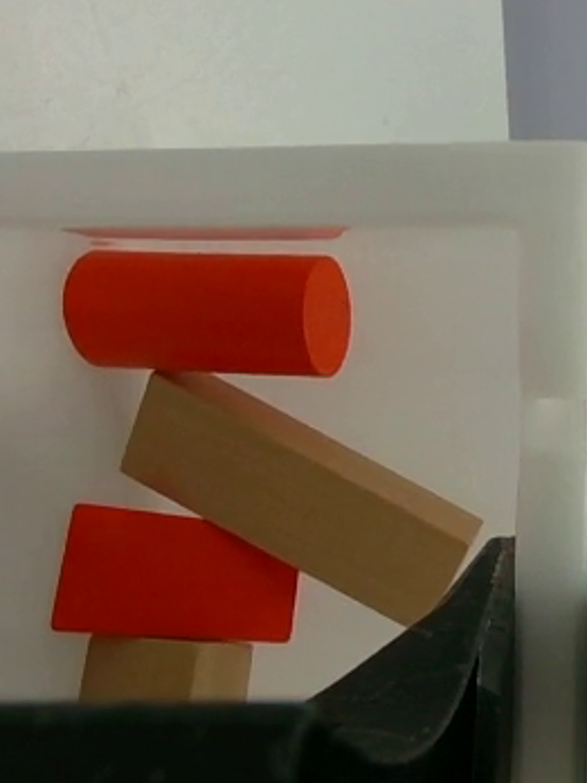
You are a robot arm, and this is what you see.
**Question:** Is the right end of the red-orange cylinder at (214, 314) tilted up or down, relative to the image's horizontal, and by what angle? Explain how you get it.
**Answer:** Ends: right (350, 320); left (64, 307)
Result: 3° down

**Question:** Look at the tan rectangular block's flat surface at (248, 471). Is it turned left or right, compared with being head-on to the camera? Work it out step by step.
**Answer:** Normal (right, down, forward): (-0.37, -0.09, -0.92)
Result: left

